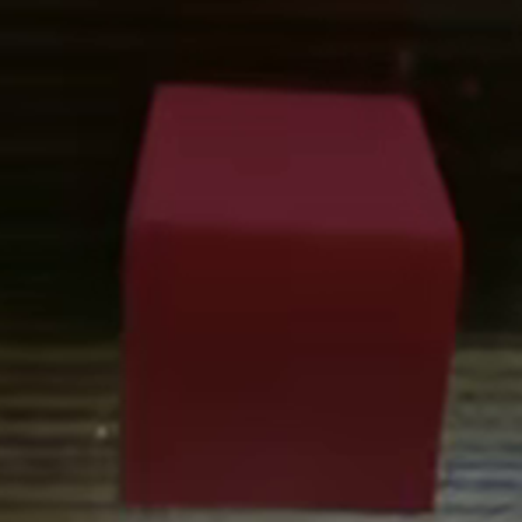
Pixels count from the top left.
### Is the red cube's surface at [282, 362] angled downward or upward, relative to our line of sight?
Down

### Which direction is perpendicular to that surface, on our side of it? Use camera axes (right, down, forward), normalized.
[-0.01, 0.45, -0.89]

